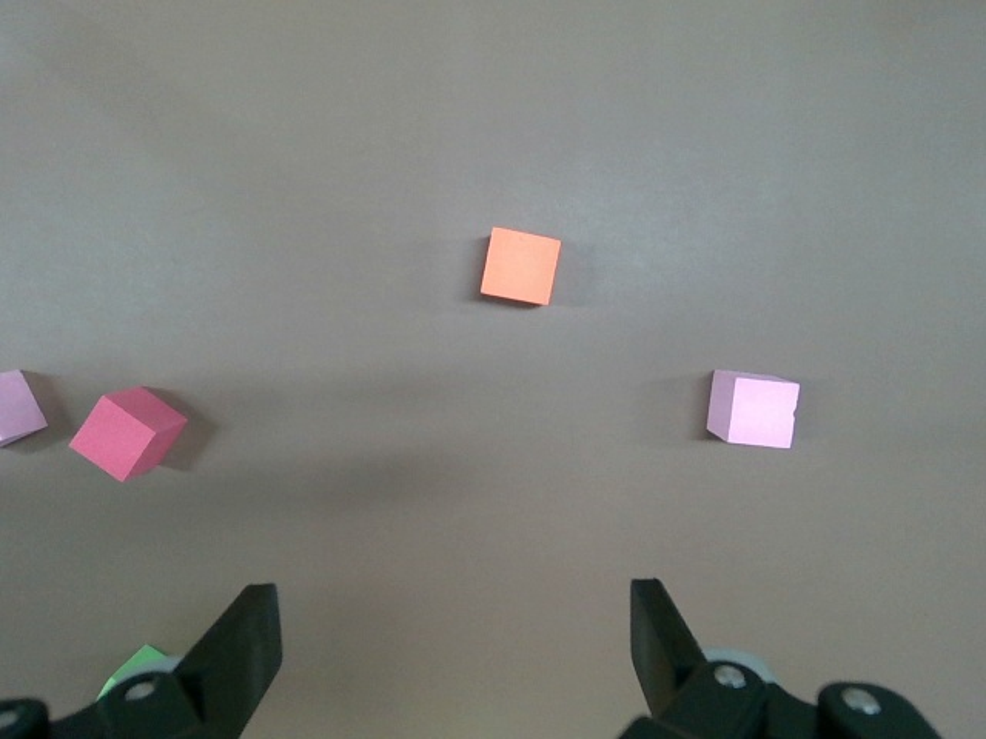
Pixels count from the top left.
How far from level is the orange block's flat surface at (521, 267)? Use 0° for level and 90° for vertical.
1 deg
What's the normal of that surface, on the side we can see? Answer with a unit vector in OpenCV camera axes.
[-0.02, 0.15, -0.99]
